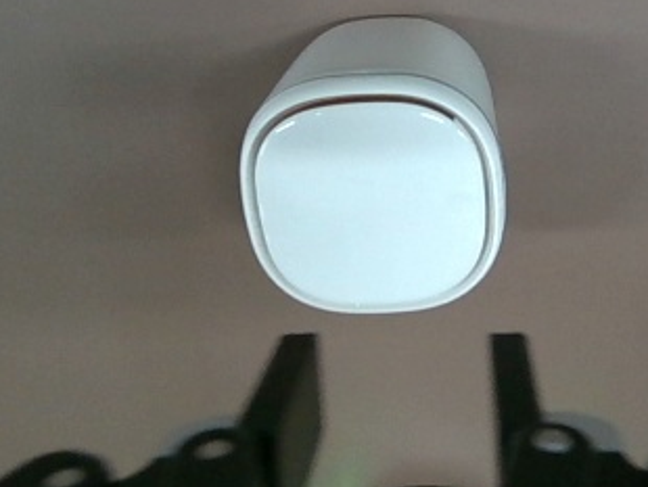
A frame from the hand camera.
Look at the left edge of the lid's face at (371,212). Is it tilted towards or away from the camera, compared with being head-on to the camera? away from the camera
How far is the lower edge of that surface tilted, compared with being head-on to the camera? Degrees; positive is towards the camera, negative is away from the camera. -32
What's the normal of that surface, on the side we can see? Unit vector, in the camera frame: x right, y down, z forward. (-0.17, 0.55, -0.82)
